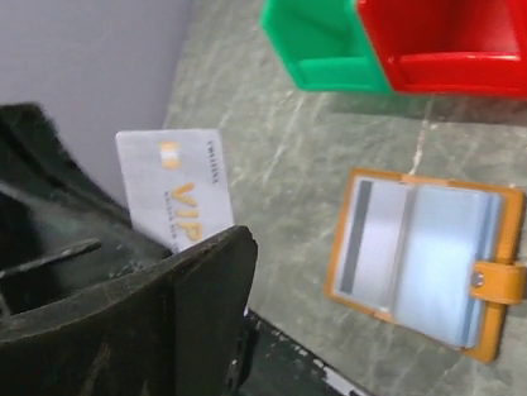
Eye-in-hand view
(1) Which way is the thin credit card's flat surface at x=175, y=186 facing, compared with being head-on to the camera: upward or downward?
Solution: down
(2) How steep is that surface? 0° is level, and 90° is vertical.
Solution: 38°
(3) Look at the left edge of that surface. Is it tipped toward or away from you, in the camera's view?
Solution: away
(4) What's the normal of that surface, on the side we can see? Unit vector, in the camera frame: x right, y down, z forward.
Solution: [-0.49, 0.28, -0.83]
